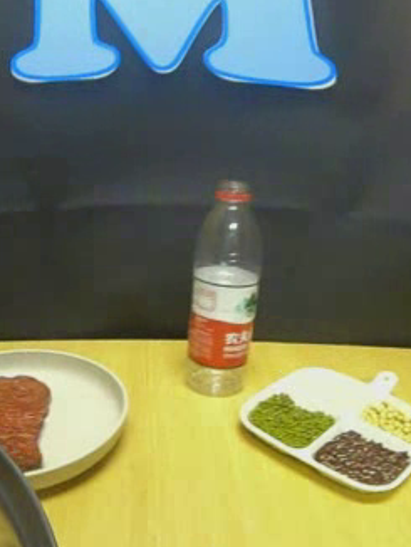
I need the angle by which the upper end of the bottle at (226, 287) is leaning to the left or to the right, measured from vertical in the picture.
right by 6 deg
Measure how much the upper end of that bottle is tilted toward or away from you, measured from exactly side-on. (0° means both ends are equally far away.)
toward by 9 deg
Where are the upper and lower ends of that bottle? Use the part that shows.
(236, 180) and (212, 395)
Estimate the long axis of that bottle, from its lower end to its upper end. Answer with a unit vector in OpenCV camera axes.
(0.10, -0.99, -0.12)
